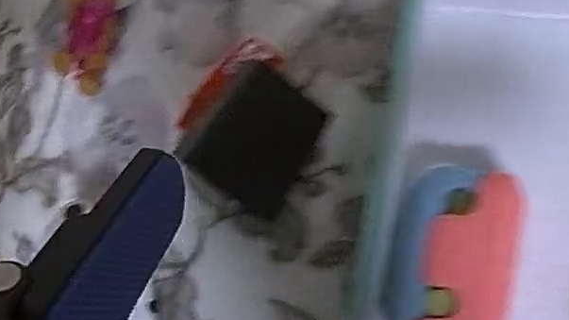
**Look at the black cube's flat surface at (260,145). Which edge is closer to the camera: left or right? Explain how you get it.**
Normal (right, down, forward): [0.43, 0.07, -0.90]
Result: Left

